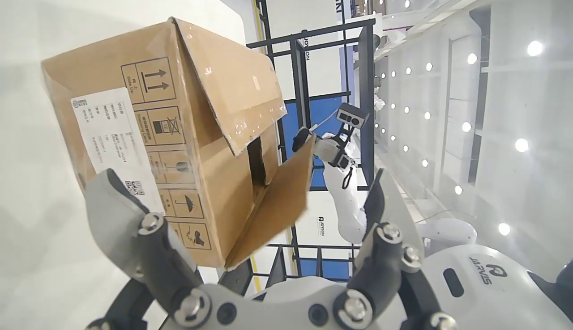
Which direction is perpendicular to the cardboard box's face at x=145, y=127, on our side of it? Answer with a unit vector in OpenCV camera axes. x=-0.12, y=0.35, z=-0.93
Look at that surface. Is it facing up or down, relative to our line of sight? down
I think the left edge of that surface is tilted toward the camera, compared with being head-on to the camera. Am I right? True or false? false
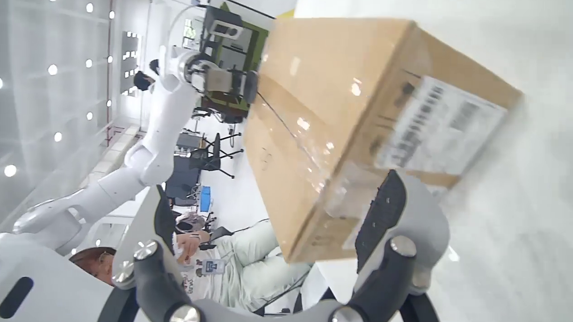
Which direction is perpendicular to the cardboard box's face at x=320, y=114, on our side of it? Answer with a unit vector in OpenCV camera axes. x=-0.90, y=-0.12, z=-0.43
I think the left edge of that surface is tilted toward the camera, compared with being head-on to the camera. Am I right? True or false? false
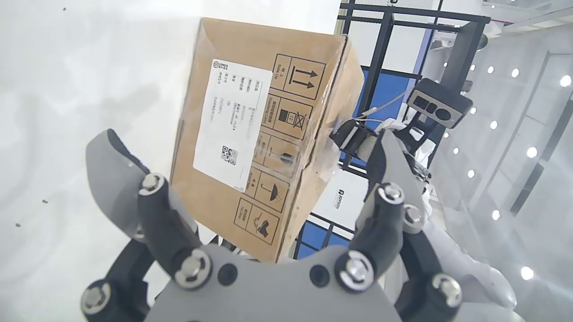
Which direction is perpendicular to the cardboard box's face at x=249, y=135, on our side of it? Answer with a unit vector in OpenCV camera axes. x=-0.35, y=0.29, z=-0.89
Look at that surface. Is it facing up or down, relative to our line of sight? down
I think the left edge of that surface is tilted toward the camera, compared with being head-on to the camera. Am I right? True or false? false
